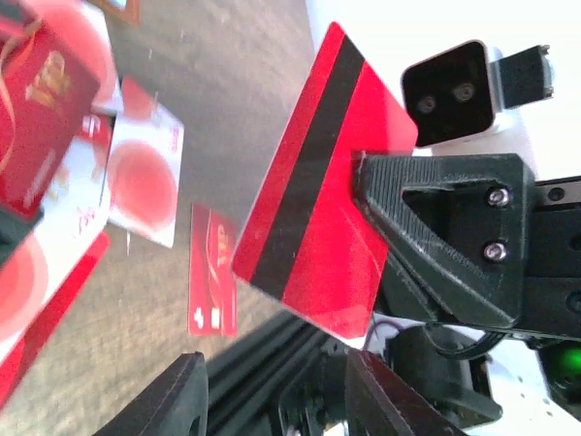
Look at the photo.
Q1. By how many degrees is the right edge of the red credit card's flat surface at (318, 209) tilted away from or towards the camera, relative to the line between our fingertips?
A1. away from the camera by 37 degrees

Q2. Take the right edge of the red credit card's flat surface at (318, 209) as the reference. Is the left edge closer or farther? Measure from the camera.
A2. closer

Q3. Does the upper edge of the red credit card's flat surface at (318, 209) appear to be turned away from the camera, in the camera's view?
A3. yes

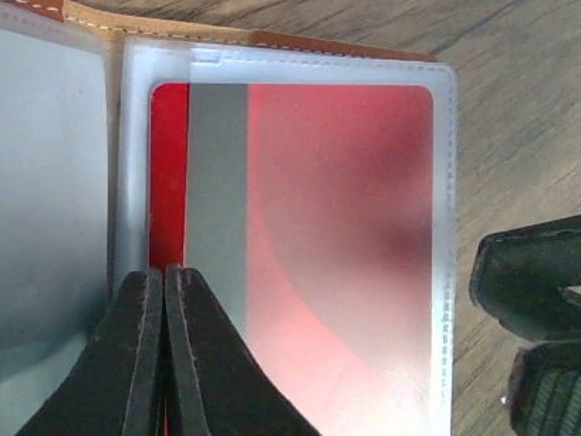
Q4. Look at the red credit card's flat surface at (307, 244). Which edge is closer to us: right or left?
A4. the left edge

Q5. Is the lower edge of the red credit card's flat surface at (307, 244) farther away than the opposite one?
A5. yes

